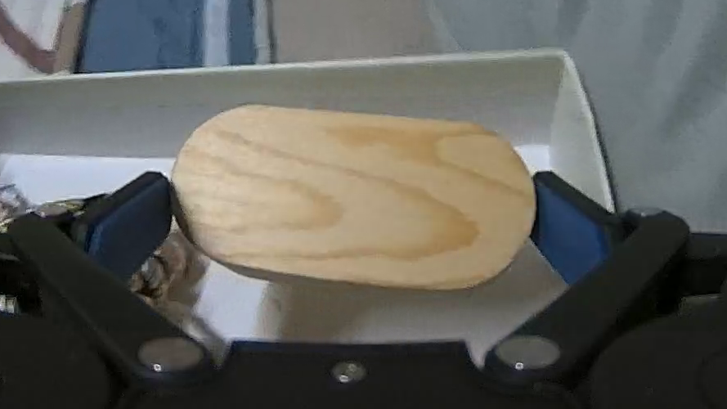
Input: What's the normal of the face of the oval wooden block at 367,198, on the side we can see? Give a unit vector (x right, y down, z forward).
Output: (0.01, -0.30, -0.95)
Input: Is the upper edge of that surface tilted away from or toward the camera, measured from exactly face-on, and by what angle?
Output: 18° away
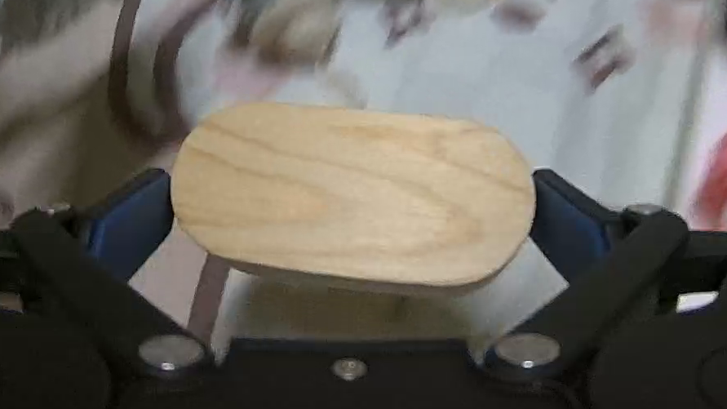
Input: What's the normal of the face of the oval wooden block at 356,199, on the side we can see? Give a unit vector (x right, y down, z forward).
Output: (0.01, -0.41, -0.91)
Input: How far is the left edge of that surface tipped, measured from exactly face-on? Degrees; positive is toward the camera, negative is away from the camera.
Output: 0
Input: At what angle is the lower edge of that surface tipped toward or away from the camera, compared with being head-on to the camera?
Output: 25° toward
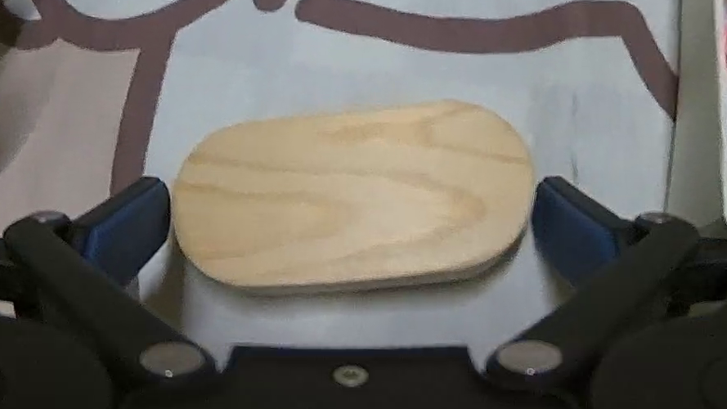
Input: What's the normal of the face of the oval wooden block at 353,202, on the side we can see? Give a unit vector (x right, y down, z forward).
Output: (-0.07, -0.20, -0.98)
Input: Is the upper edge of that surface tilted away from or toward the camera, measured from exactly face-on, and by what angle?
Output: 12° away
